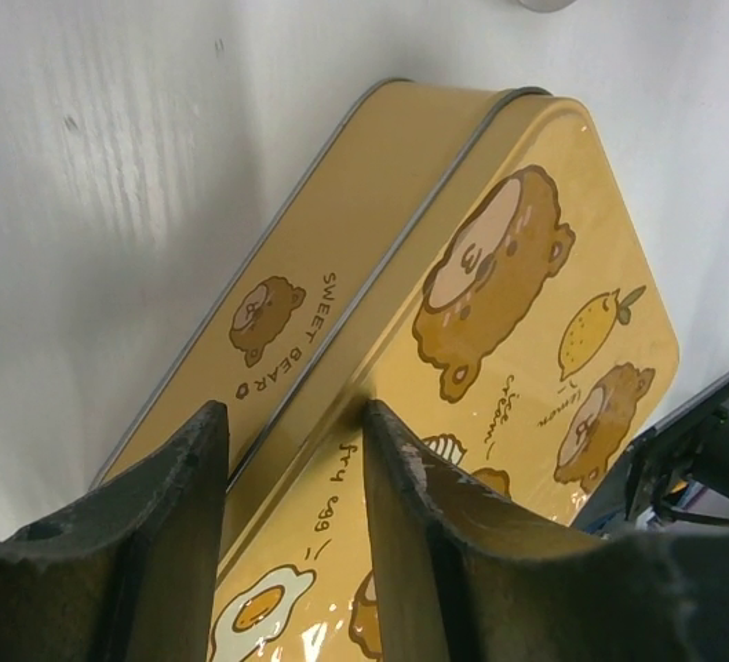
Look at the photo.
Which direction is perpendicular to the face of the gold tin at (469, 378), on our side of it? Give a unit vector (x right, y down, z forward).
(0.63, 0.39, -0.67)
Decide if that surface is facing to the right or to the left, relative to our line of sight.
to the right
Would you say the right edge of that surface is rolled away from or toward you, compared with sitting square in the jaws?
away from me
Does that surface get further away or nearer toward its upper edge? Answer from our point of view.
nearer
